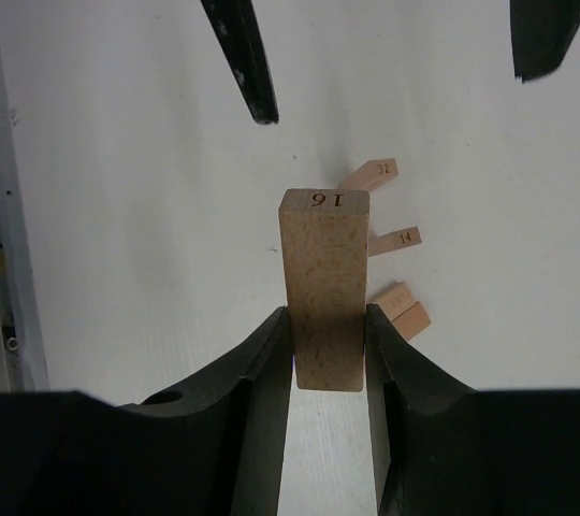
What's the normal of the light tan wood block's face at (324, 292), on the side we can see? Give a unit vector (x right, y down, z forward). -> (-0.16, 0.56, -0.81)
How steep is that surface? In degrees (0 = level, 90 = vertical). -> 45°
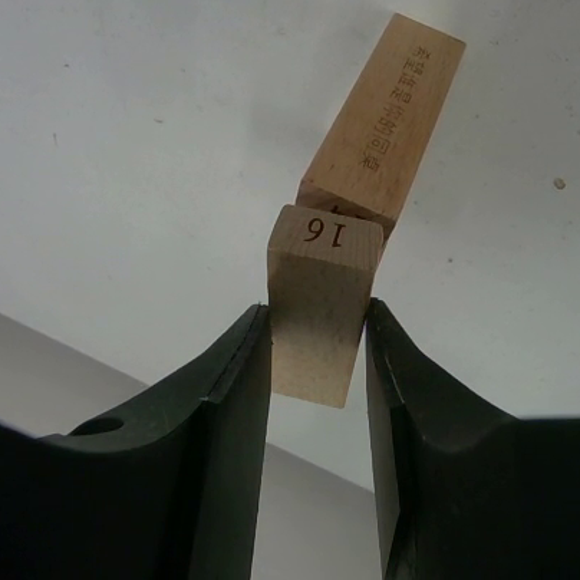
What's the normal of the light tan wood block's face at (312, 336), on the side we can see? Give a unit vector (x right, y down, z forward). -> (-0.27, 0.73, -0.63)
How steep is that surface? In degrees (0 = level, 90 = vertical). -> 13°
